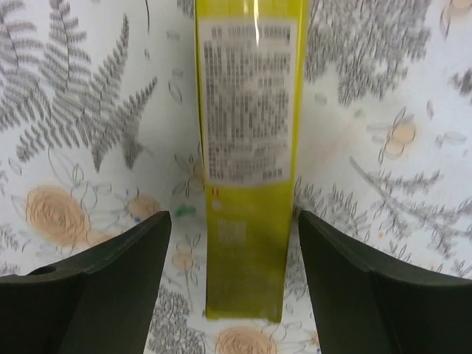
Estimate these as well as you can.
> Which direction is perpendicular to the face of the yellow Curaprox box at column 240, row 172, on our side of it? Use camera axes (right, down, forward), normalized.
x=0.00, y=0.40, z=-0.92
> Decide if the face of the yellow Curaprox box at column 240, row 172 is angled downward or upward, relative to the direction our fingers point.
Up
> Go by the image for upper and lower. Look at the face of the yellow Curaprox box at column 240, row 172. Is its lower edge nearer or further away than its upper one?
Further away
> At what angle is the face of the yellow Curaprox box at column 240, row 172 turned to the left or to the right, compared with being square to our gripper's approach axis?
0 deg
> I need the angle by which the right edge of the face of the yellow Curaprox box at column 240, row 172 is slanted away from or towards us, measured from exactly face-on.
Away by 1 deg
